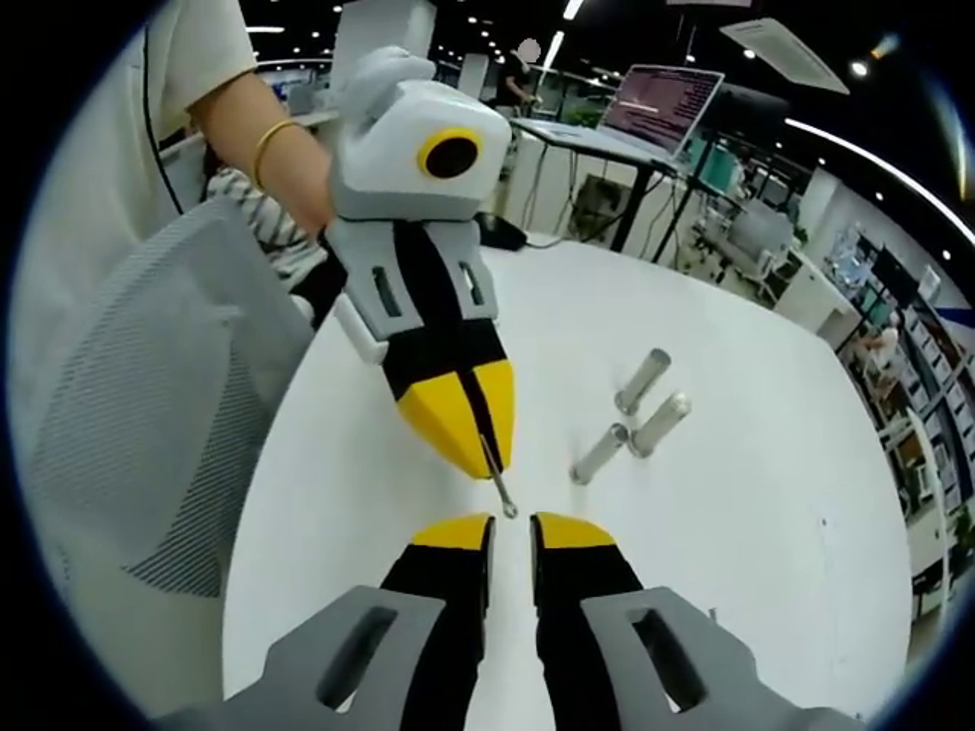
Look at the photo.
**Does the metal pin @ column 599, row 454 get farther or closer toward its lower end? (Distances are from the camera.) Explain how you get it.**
Ends: lower column 572, row 481; upper column 625, row 427
Axis, upper to lower (right, down, forward): [-0.17, 0.65, 0.74]
Result: farther

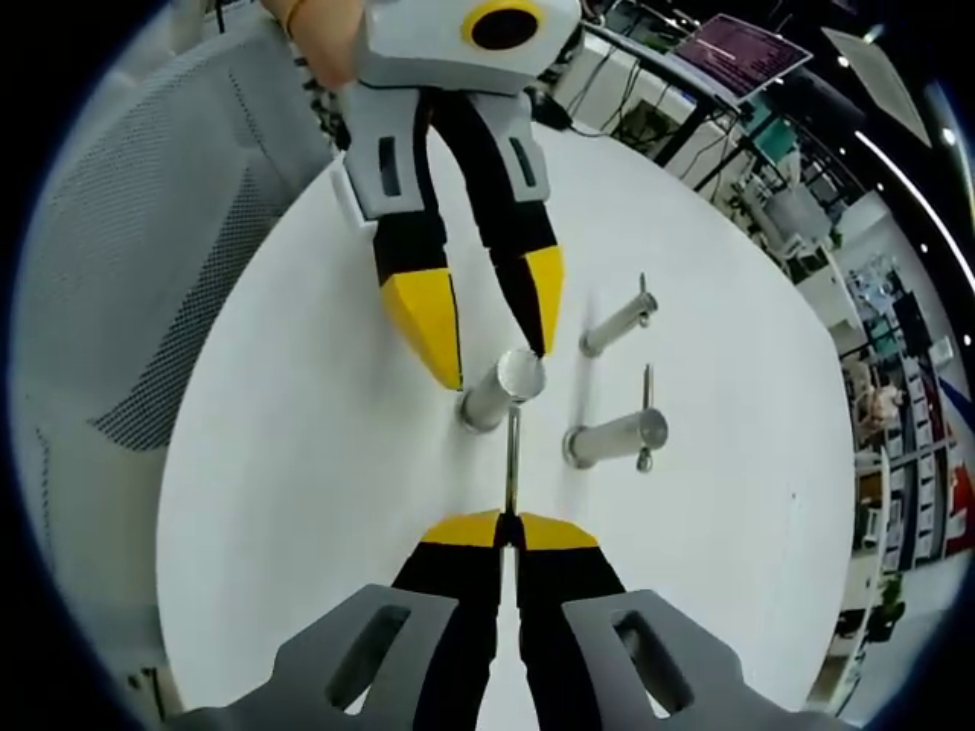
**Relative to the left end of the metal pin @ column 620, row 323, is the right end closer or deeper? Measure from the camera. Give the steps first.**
Ends: right column 659, row 295; left column 581, row 350
Axis, left to right (right, down, forward): [0.30, -0.34, -0.89]
Result: closer

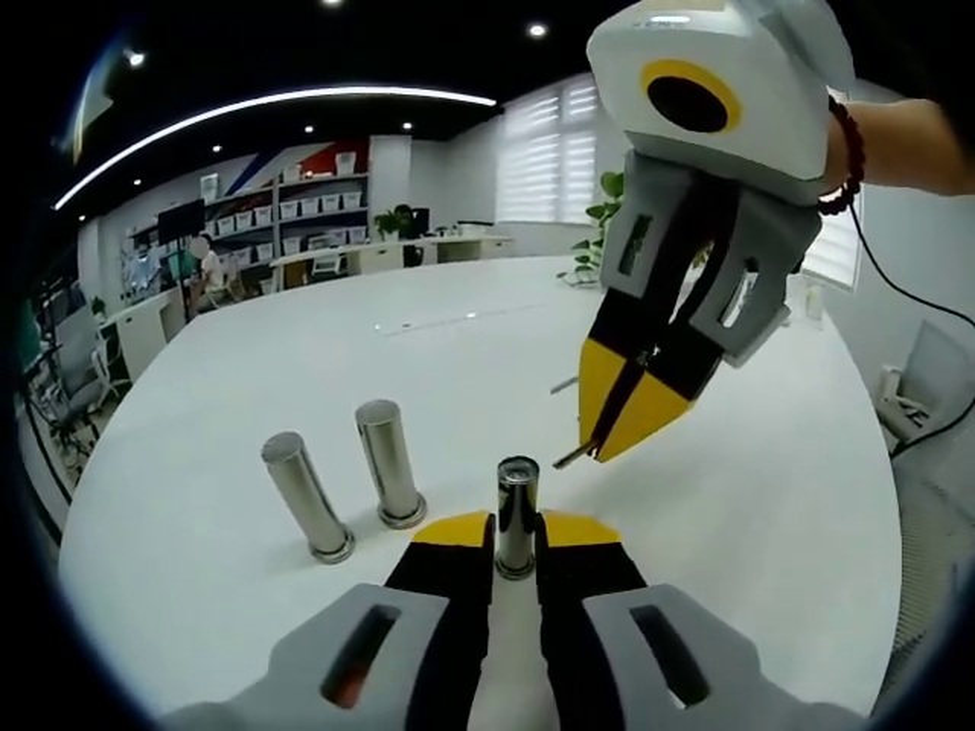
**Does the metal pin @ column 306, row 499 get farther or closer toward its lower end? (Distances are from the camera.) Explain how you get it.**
Ends: lower column 341, row 560; upper column 277, row 434
Axis, upper to lower (right, down, forward): [0.01, 0.91, 0.41]
Result: farther

